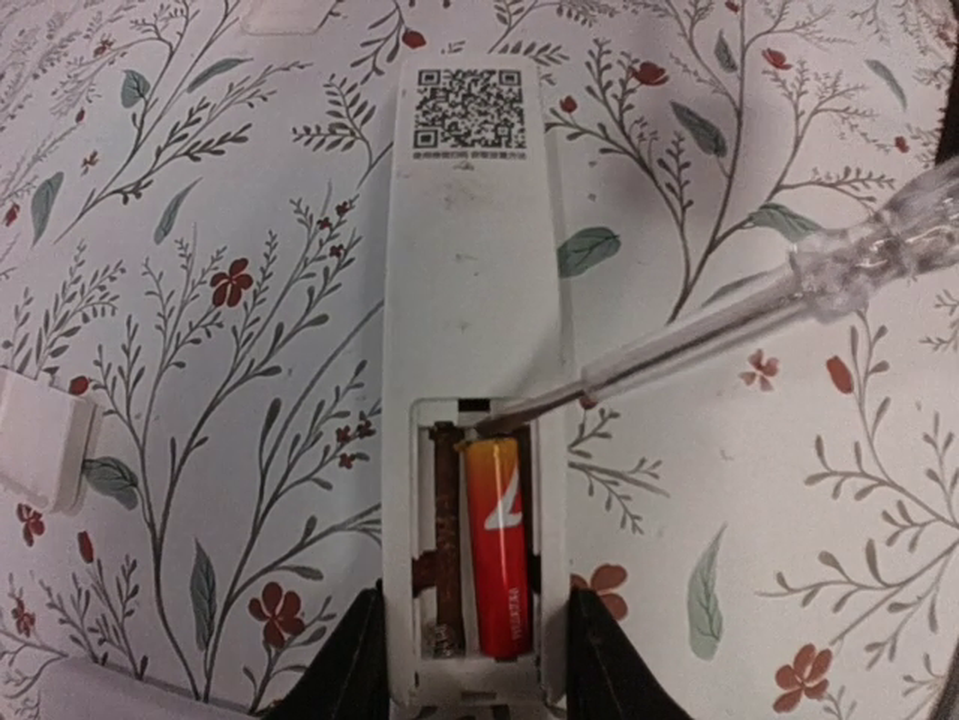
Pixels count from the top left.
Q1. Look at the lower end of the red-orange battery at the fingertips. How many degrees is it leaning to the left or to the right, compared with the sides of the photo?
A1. 4 degrees right

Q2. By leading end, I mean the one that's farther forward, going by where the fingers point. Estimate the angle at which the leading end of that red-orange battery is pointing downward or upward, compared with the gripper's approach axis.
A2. 55 degrees up

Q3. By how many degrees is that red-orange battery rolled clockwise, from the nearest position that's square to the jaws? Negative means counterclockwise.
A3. -4

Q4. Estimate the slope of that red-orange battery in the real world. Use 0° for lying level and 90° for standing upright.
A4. 6 degrees

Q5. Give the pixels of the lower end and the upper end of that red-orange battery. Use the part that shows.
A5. (504, 658) and (490, 439)

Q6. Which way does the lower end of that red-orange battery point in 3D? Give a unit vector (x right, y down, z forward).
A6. x=0.07, y=0.99, z=-0.15

